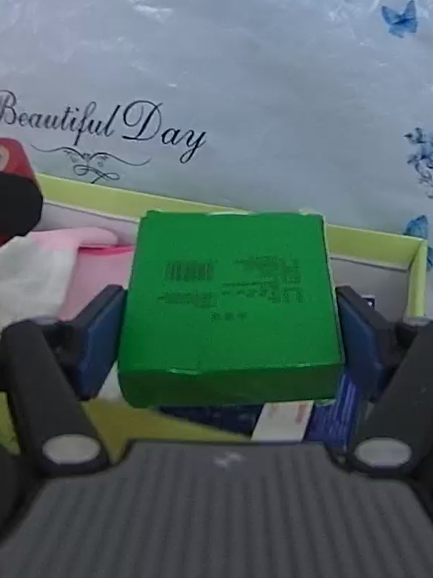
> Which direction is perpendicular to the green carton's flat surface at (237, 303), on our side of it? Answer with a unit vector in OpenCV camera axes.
(-0.06, -0.63, -0.77)
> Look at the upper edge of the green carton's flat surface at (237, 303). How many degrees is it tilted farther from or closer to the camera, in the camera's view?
Farther by 38°.
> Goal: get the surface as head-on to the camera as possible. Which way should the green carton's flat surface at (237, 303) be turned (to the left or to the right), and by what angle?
Turn it right by 2°.
